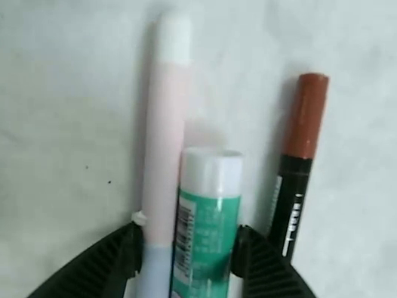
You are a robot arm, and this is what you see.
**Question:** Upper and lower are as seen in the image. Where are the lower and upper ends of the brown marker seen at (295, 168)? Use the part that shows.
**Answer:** (278, 257) and (314, 73)

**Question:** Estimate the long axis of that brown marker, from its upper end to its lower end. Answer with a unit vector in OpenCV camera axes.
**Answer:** x=-0.10, y=0.98, z=0.19

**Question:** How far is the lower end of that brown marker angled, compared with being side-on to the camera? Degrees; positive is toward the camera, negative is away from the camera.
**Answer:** -13

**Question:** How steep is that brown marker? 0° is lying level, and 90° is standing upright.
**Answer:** 1 deg

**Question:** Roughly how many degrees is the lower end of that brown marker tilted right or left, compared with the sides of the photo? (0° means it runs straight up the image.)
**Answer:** 11 deg left

